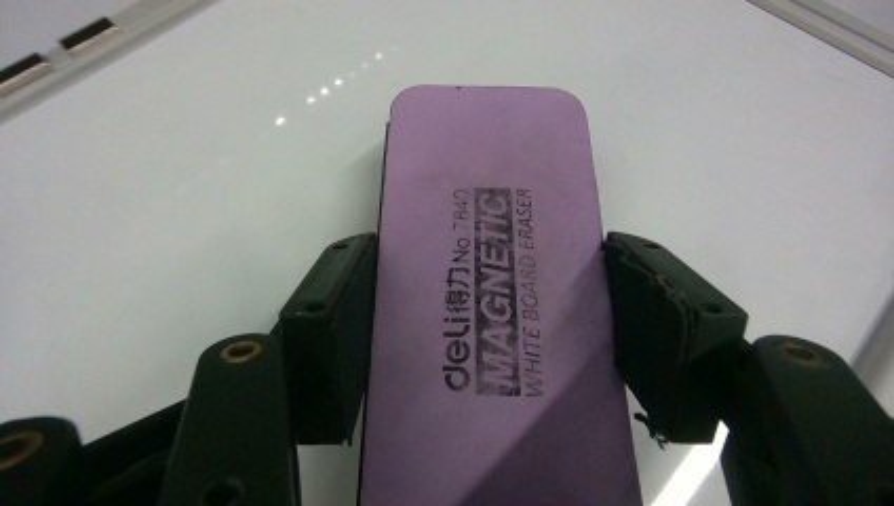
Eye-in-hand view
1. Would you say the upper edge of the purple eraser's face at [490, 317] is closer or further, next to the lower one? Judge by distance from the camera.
further
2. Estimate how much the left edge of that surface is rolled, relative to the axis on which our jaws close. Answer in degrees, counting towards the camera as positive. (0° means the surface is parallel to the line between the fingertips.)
1
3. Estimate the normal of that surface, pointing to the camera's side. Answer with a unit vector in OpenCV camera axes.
[0.01, -0.41, -0.91]
